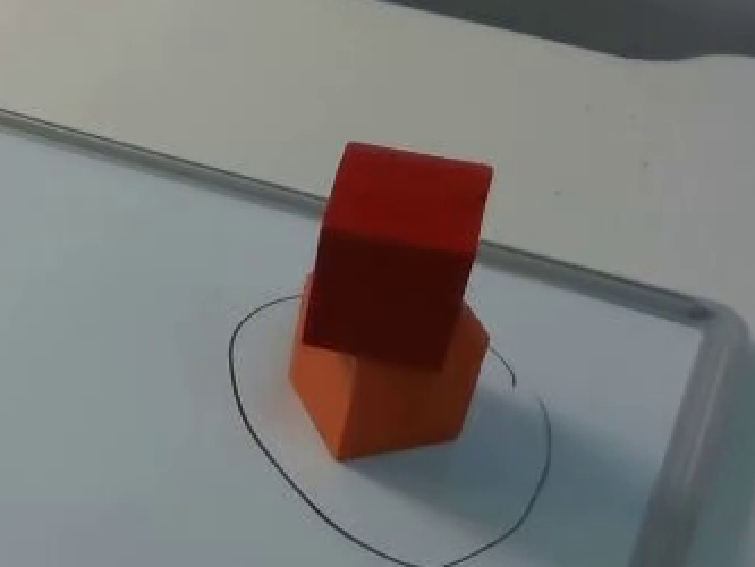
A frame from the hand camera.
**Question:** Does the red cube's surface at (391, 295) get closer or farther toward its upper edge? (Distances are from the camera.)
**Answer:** closer

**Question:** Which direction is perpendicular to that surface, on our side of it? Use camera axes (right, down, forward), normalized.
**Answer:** (-0.18, 0.59, -0.79)

